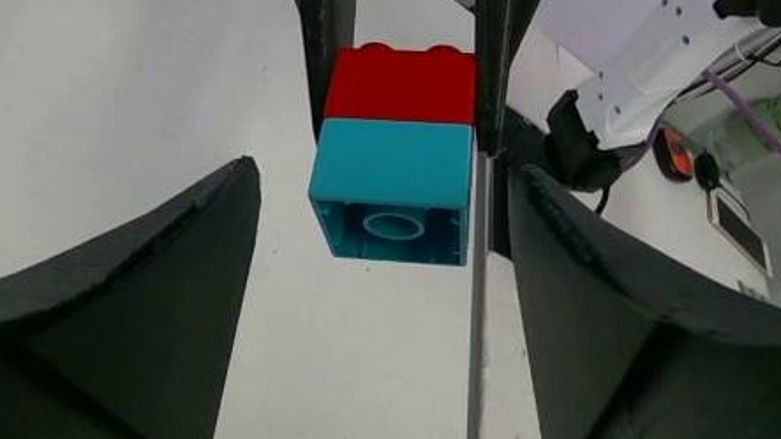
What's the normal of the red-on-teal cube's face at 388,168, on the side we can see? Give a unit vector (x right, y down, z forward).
(-0.05, -0.46, -0.88)
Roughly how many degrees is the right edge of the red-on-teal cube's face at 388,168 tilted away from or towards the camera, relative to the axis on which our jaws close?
towards the camera by 2 deg
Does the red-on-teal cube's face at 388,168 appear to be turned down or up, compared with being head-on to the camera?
up
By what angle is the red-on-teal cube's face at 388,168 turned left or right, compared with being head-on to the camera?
left by 3 deg
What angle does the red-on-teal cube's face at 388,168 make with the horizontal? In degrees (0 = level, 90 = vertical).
41 deg
